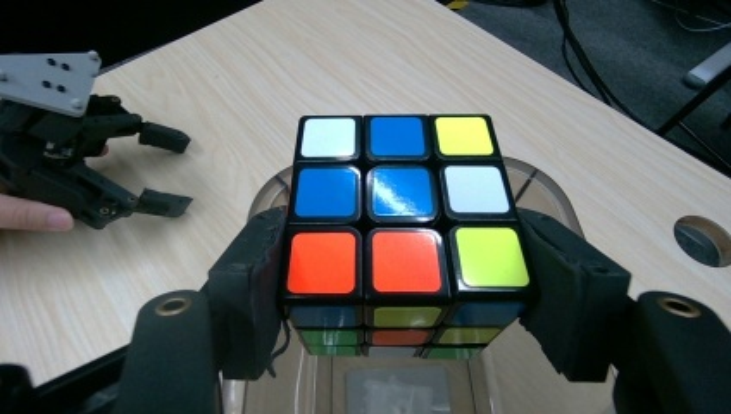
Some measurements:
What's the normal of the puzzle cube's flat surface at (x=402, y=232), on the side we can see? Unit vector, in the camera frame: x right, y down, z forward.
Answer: x=-0.01, y=-0.54, z=-0.84
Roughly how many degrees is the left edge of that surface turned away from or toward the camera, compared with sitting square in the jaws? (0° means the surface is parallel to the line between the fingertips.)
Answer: 1 degree away
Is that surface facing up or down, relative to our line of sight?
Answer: up
